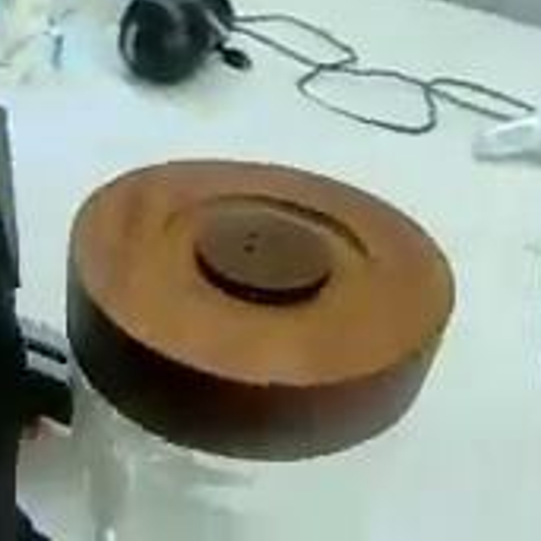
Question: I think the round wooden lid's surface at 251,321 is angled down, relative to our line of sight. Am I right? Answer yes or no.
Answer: no

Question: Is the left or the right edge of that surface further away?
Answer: the right edge

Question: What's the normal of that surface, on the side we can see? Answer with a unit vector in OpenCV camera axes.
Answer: x=0.18, y=-0.73, z=-0.67

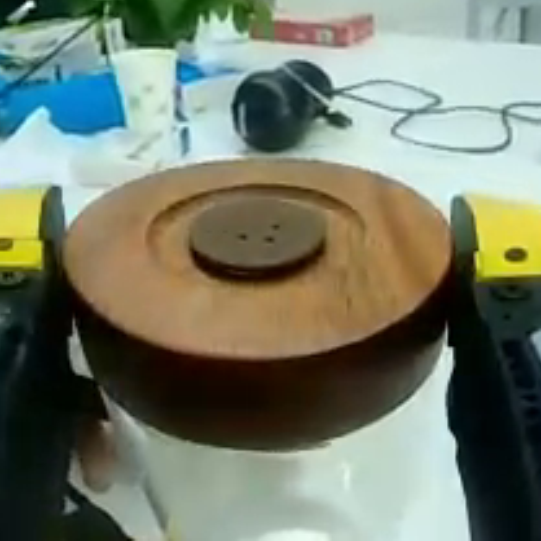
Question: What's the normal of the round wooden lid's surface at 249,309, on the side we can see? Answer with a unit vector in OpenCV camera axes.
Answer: x=-0.01, y=-0.76, z=-0.66

